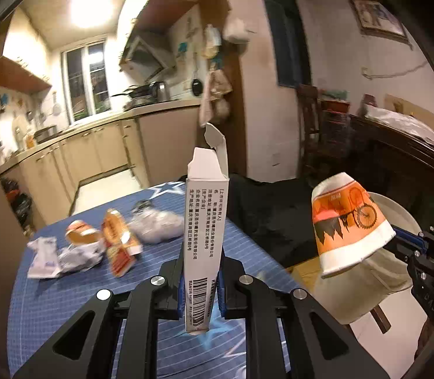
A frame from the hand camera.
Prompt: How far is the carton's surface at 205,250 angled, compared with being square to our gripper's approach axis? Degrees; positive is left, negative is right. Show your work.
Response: Normal (right, down, forward): [0.32, 0.20, -0.93]
Fingers: [-0.10, -0.21, 0.97]
Result: -13

